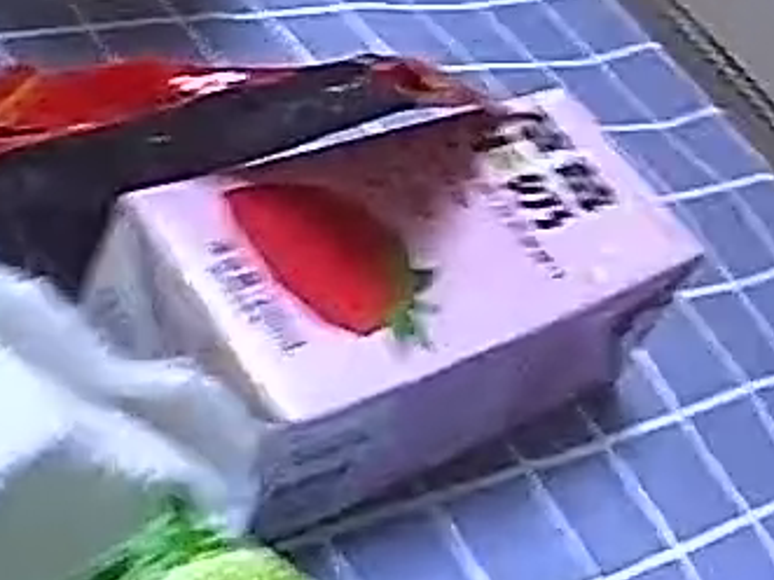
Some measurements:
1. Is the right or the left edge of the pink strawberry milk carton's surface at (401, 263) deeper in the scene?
right
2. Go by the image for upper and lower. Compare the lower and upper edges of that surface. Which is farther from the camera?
upper
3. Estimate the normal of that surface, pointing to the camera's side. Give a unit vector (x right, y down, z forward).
(0.46, -0.63, -0.63)
